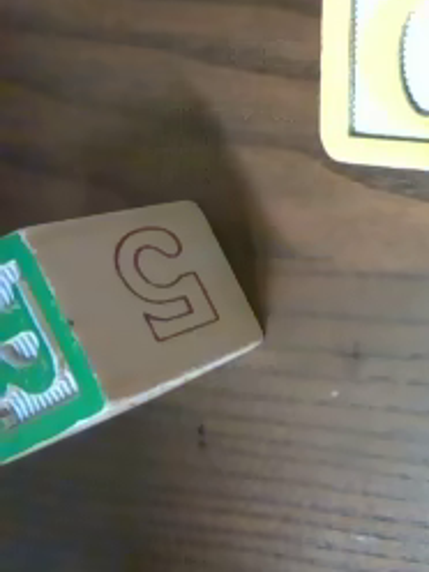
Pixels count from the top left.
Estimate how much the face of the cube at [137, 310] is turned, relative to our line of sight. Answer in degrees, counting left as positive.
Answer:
-36
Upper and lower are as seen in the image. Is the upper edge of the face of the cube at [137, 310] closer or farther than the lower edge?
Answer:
Farther.
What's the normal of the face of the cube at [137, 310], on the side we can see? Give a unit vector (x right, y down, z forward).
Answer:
[0.60, -0.34, -0.72]
